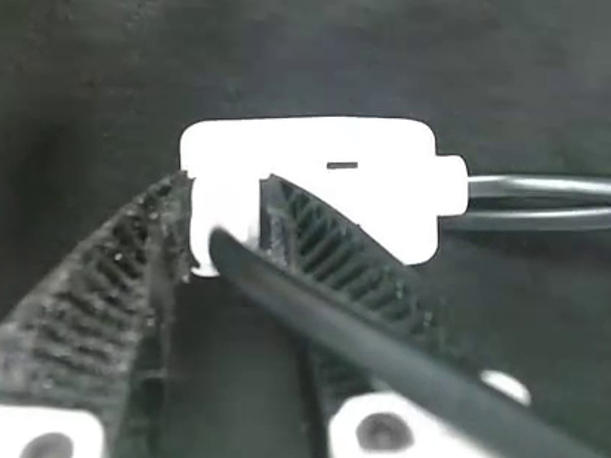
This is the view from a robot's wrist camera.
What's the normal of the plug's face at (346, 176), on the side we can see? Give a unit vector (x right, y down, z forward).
[0.03, -0.04, -1.00]

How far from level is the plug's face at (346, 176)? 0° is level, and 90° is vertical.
14 degrees

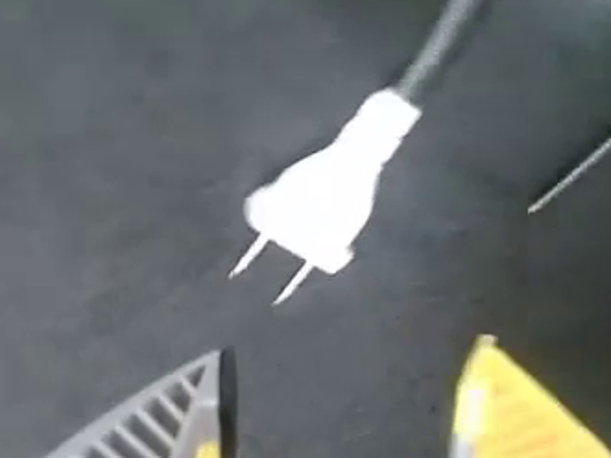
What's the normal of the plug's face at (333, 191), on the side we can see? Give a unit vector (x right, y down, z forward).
[0.06, 0.49, -0.87]

